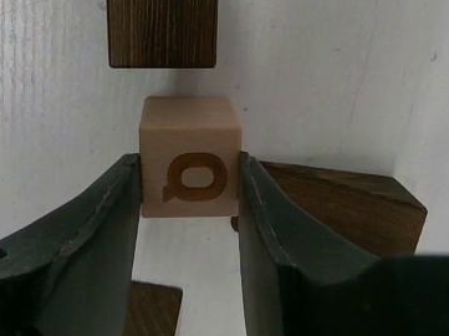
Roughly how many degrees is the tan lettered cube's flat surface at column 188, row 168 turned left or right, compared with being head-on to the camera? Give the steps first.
Normal (right, down, forward): (0.13, 0.40, -0.91)
Result: 4 degrees right

